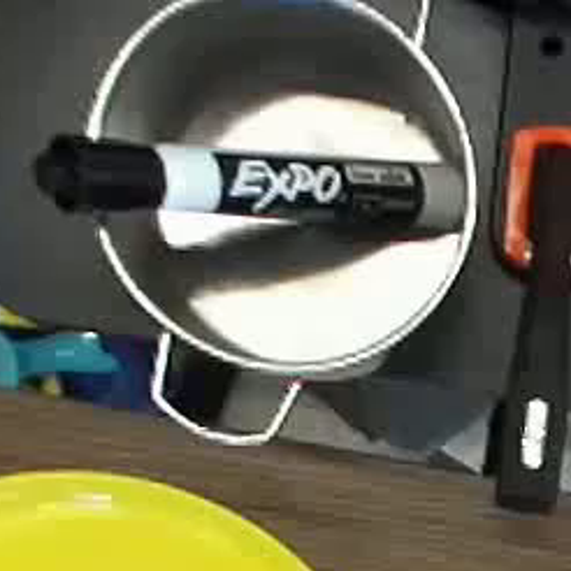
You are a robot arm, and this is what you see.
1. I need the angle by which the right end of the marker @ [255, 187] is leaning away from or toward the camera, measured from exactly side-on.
13° away
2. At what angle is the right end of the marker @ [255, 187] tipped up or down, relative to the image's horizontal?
5° down
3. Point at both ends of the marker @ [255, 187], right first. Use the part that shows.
[458, 203] and [36, 169]
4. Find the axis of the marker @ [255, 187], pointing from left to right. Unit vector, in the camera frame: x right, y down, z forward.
(0.97, 0.00, 0.24)
